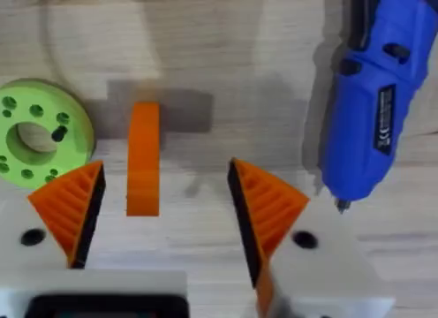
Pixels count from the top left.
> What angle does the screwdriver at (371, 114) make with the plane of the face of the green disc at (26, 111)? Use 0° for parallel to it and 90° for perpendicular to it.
2°
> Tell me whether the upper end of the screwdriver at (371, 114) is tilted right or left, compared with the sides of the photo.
Right
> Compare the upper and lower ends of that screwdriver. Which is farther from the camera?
Lower
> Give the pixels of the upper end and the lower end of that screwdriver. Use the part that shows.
(407, 0) and (340, 212)
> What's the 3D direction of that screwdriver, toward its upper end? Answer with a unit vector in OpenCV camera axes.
[0.08, -0.88, -0.46]
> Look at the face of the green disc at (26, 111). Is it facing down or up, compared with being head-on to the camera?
Down
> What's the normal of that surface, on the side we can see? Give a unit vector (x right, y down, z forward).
[0.16, 0.50, -0.85]
